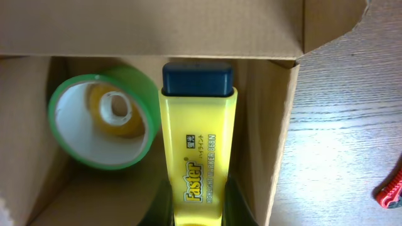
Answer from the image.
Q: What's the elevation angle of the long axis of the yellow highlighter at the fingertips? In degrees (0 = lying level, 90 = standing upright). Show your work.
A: Ends: upper [199, 62]; lower [198, 225]
Axis, lower to upper (right, down, forward): x=0.01, y=-0.92, z=-0.39
Up: x=-0.02, y=0.37, z=-0.93
Result: 1°
